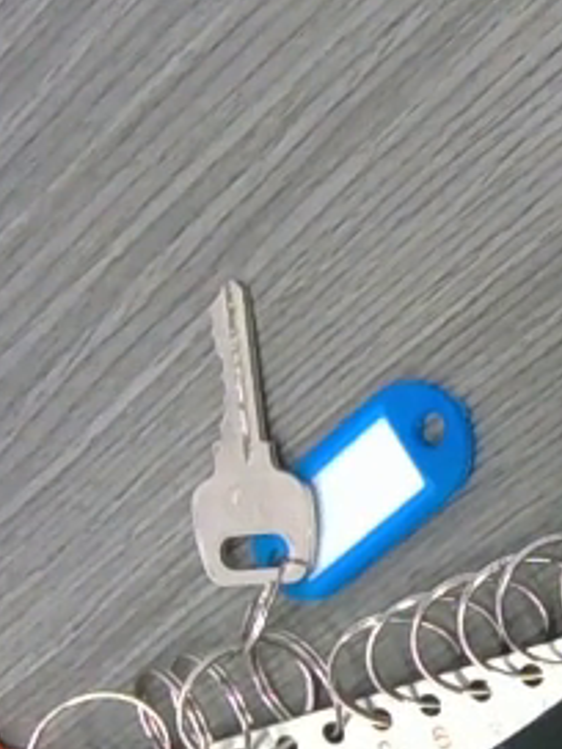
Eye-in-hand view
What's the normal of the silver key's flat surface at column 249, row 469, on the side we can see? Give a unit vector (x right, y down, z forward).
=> x=-0.60, y=0.01, z=-0.80
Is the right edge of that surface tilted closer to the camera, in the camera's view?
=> Yes
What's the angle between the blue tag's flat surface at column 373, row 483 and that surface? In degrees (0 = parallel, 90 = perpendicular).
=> 3 degrees
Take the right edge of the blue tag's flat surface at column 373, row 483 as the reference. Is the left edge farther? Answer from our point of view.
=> Yes
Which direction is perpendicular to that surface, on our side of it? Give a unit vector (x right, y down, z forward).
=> x=-0.65, y=0.01, z=-0.76
